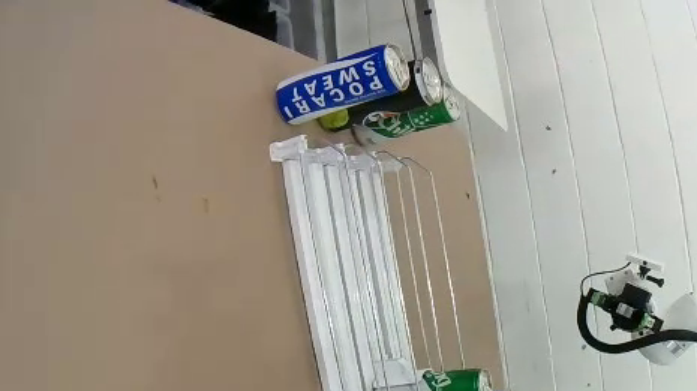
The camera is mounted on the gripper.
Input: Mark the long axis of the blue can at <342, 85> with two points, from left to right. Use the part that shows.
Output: <278, 109> and <407, 64>
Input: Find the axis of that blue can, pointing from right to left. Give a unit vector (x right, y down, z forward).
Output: (-0.87, 0.23, 0.44)
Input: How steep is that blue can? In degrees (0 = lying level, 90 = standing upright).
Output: 87°
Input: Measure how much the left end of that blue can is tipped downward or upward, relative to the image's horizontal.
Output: downward by 19°
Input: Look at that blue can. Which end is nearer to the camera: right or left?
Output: the right end
